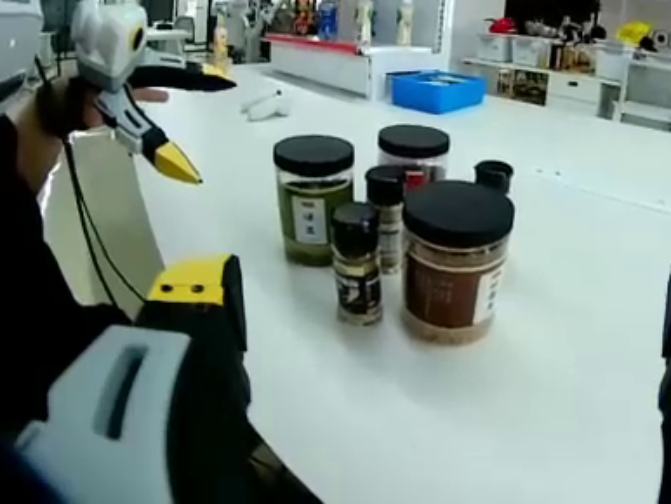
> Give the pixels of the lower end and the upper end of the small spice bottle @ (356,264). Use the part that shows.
(361,324) and (352,204)
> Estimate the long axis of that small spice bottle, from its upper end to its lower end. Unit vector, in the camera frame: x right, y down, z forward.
x=0.05, y=0.81, z=0.59
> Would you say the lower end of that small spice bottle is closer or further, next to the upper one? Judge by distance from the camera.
Further.
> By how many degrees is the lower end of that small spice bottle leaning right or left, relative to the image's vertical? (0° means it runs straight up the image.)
Right by 4°.
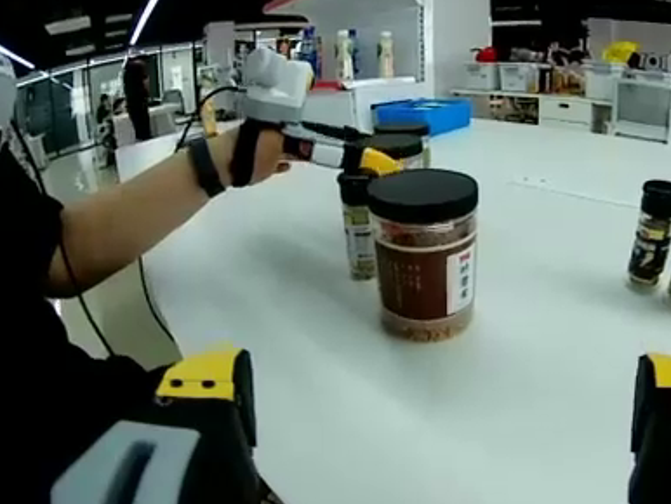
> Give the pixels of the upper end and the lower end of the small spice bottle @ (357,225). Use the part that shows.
(351,172) and (365,279)
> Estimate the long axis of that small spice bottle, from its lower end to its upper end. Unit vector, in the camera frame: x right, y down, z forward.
x=-0.14, y=-0.87, z=-0.47
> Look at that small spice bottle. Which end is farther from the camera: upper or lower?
Lower.
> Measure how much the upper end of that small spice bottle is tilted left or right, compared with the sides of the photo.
Left by 7°.
